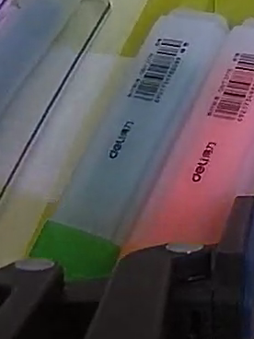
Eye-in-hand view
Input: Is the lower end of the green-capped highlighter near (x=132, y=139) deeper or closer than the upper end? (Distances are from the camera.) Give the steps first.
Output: Ends: lower (x=63, y=273); upper (x=205, y=6)
Axis, upper to lower (right, down, forward): x=-0.44, y=0.83, z=-0.33
Result: Closer
